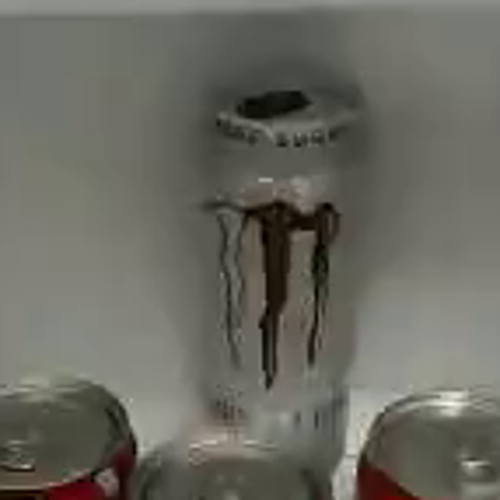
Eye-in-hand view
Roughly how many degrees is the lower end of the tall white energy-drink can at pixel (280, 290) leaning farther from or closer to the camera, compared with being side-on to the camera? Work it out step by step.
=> Ends: lower (282, 473); upper (278, 82)
Axis, upper to lower (right, down, forward): [0.04, 0.91, 0.41]
Result: farther by 28°
